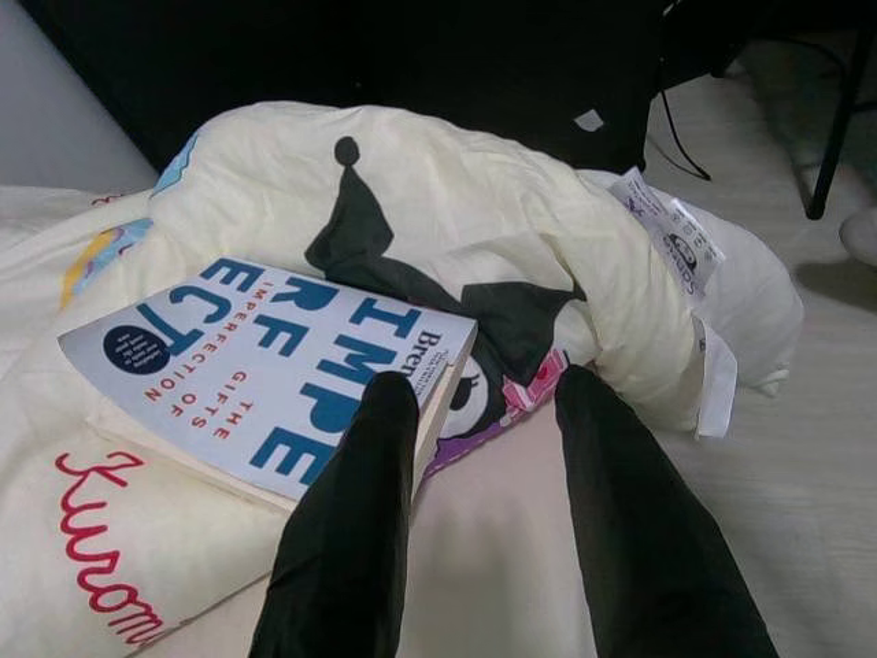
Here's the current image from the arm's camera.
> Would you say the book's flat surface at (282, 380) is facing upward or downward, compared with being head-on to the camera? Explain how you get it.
Normal (right, down, forward): x=-0.04, y=-0.66, z=-0.75
Result: up
